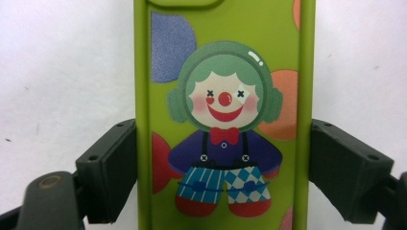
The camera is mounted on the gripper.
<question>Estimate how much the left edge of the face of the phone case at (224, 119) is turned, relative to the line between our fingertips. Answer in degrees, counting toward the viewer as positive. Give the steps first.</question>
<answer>Normal (right, down, forward): x=-0.01, y=0.08, z=-1.00
Line between the fingertips: x=1.00, y=0.00, z=0.00
Result: 0</answer>
